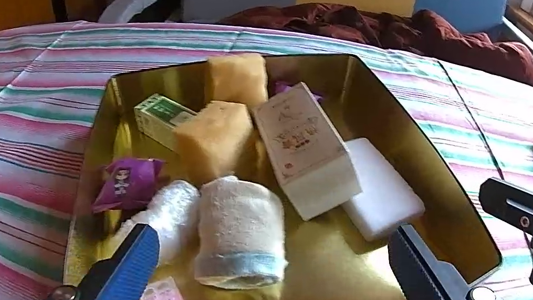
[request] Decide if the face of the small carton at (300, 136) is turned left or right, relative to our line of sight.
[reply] left
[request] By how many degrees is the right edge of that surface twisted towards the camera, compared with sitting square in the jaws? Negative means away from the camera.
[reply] 21
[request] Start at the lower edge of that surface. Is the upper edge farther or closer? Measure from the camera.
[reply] farther
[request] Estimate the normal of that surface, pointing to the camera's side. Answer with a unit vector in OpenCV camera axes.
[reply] [-0.36, -0.62, -0.70]
